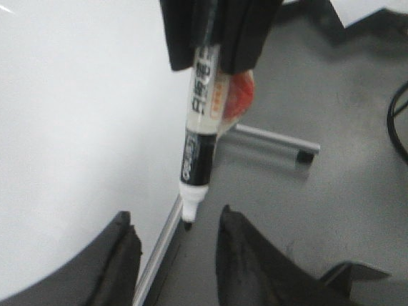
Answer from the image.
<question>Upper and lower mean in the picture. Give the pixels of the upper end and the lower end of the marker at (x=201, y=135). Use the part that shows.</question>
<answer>(x=214, y=45) and (x=188, y=222)</answer>
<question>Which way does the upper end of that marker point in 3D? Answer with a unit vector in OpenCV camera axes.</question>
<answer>[0.12, -0.78, -0.61]</answer>
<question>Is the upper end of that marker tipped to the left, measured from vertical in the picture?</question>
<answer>no</answer>
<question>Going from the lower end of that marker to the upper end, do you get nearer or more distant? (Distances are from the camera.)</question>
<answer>nearer</answer>
